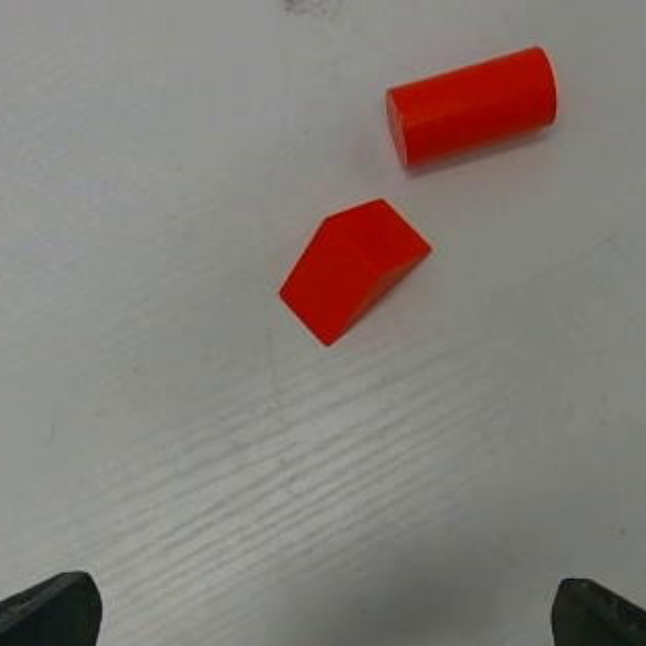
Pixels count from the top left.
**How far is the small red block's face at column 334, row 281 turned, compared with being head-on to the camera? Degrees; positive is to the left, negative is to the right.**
35

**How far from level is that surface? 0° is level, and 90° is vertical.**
46°

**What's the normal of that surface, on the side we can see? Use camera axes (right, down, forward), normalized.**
(-0.56, 0.30, -0.77)

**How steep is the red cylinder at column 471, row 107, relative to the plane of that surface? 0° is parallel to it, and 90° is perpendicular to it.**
41°

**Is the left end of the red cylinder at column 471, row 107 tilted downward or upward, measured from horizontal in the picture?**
Down

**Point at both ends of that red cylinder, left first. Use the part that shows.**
column 391, row 130 and column 554, row 82

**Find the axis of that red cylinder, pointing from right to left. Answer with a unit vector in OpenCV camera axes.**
(-0.96, 0.29, -0.05)

